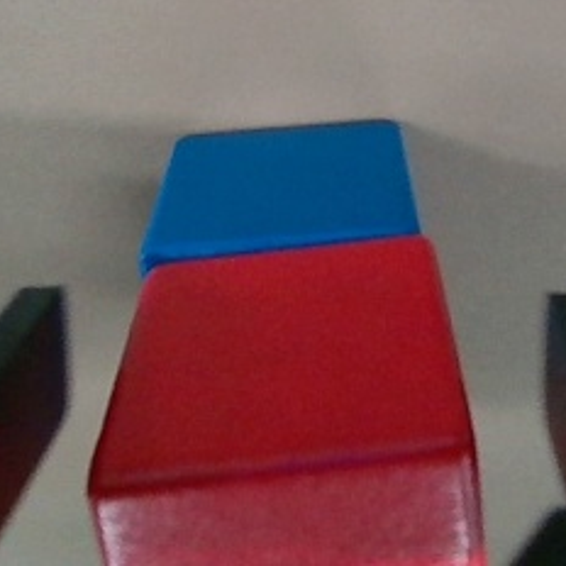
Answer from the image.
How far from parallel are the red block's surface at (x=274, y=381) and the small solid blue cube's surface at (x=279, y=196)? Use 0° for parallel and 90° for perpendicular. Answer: 2°
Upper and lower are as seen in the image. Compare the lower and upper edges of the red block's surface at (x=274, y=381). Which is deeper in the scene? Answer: Upper
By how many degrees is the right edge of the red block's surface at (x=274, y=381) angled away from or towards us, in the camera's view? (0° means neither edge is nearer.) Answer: Towards by 9°
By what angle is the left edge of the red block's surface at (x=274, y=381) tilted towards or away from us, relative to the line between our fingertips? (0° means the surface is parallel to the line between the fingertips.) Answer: Away by 2°
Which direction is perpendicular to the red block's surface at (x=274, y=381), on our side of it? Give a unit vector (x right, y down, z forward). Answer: (-0.09, -0.81, -0.58)
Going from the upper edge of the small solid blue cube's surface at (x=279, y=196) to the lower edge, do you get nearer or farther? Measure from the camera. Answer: Nearer
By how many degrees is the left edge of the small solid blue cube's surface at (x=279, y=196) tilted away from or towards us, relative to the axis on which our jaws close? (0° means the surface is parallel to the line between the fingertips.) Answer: Away by 2°
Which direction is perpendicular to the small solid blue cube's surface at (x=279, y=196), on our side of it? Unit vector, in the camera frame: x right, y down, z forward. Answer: (-0.09, -0.82, -0.56)
